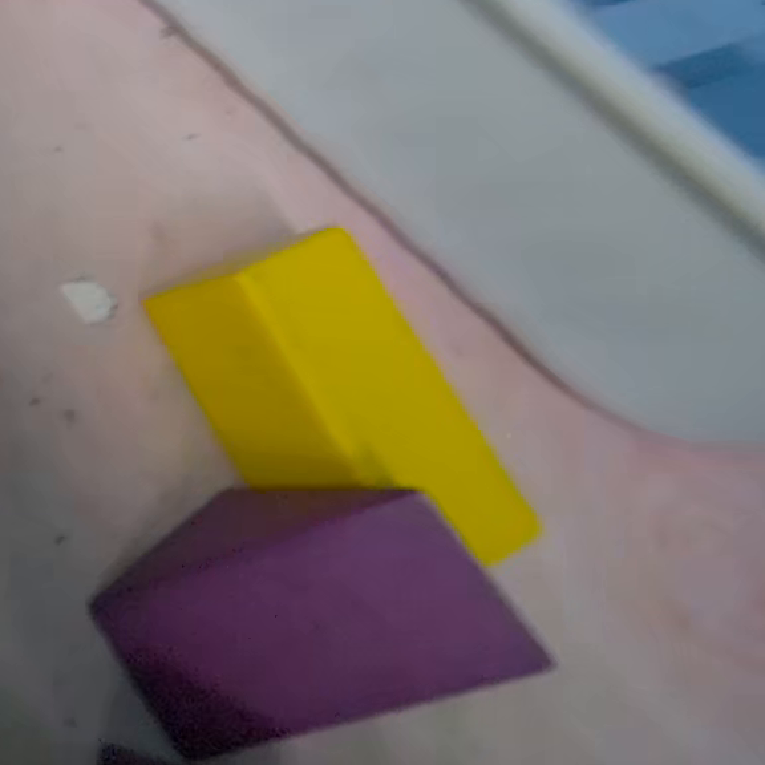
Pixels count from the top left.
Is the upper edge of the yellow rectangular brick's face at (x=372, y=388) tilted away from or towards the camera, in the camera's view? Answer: Away from the camera.
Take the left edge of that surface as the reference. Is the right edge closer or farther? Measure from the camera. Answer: Farther.
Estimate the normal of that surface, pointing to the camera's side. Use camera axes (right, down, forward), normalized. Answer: (0.72, -0.16, -0.67)
